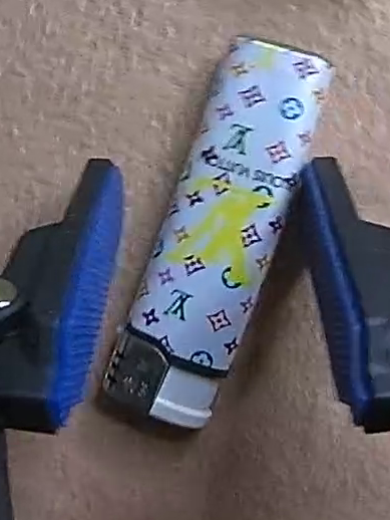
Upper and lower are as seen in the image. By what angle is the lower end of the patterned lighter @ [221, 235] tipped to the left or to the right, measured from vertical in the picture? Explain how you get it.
Ends: lower [153, 422]; upper [284, 44]
Result: To the left by 19°.
